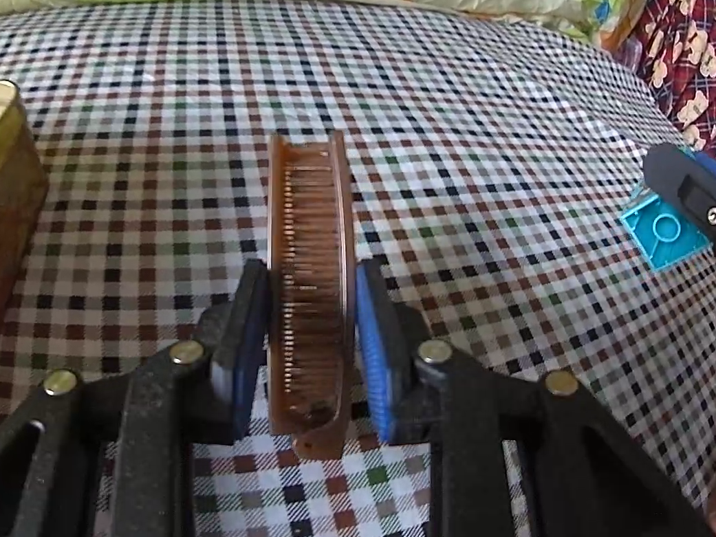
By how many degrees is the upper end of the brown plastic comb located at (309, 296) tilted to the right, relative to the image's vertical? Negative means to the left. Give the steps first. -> Ends: upper (306, 132); lower (313, 458)
Result: -1
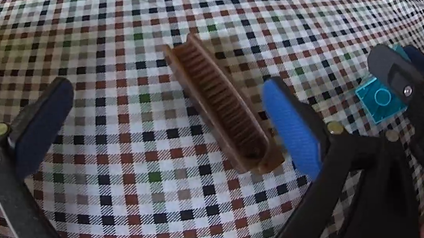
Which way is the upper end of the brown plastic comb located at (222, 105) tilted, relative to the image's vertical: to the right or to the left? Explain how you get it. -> Ends: upper (177, 36); lower (267, 173)
Result: Left
